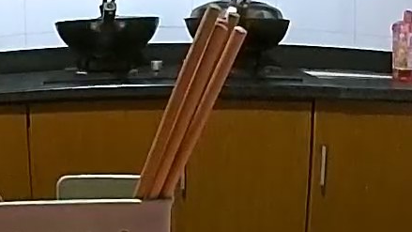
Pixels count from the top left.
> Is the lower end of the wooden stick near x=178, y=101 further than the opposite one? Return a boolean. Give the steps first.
Ends: lower x=143, y=199; upper x=213, y=5
Axis, upper to lower (right, down, forward): x=-0.33, y=0.86, z=0.39
Result: true
